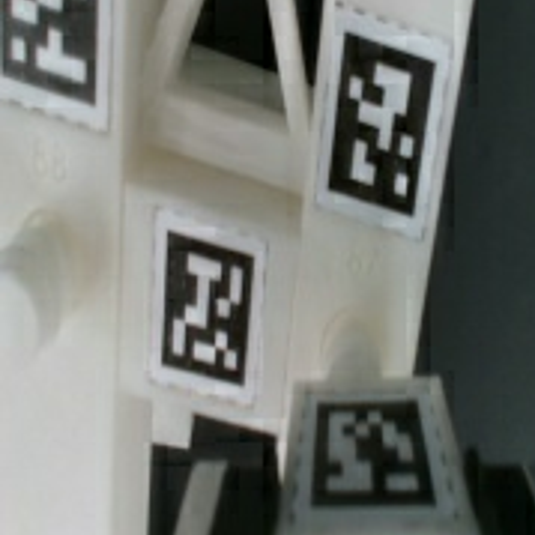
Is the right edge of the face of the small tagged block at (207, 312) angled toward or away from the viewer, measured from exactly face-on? toward the viewer
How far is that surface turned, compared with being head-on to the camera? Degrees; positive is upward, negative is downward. -24
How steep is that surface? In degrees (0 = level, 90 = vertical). 2 deg
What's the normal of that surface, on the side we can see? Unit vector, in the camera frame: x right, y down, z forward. x=-0.15, y=0.34, z=-0.93
